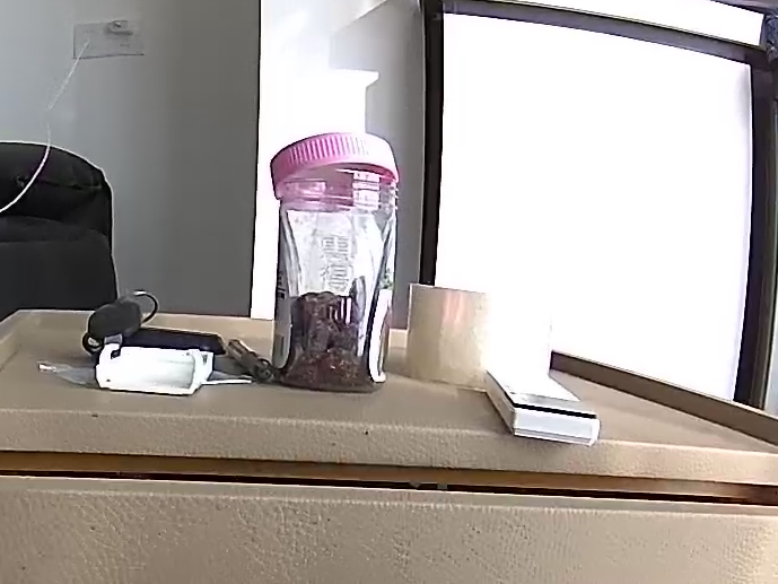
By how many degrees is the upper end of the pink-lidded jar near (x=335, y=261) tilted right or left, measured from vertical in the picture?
0°
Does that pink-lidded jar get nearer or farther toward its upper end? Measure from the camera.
farther
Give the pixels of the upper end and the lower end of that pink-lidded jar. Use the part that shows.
(x=332, y=132) and (x=334, y=390)
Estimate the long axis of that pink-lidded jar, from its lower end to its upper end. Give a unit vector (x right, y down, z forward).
(0.01, -0.97, 0.23)
